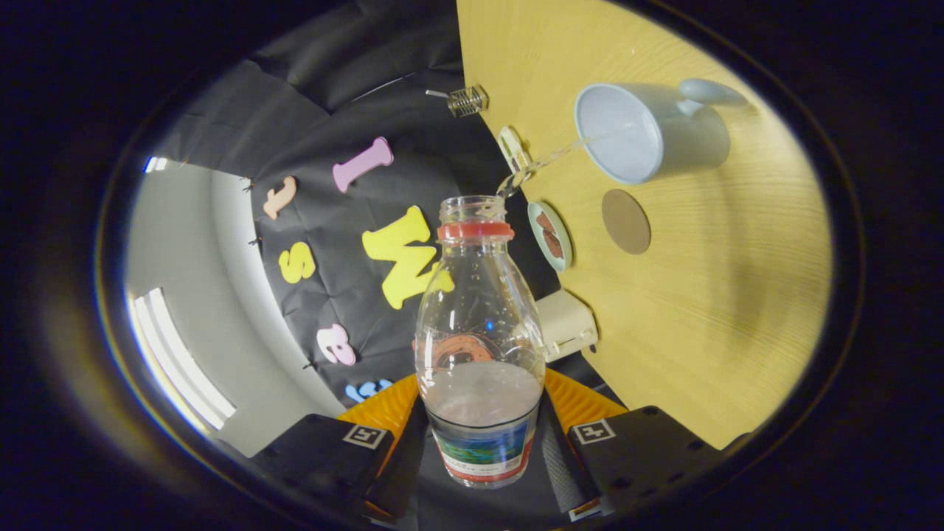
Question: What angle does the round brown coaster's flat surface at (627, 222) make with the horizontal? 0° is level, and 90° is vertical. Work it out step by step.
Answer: Normal (right, down, forward): (-0.91, 0.39, 0.13)
Up: (-0.91, 0.39, 0.12)
Result: 0 degrees

